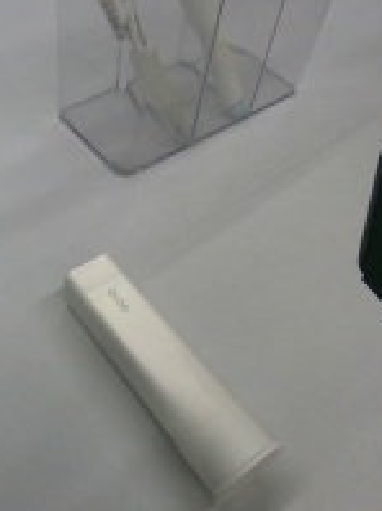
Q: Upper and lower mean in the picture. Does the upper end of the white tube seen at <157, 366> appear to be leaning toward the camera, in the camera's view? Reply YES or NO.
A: NO
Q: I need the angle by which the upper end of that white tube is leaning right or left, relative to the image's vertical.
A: left by 39 deg
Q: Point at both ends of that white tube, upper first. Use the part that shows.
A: <76, 267> and <249, 477>
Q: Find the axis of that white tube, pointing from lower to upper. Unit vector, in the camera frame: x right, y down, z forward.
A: x=-0.65, y=-0.65, z=0.40
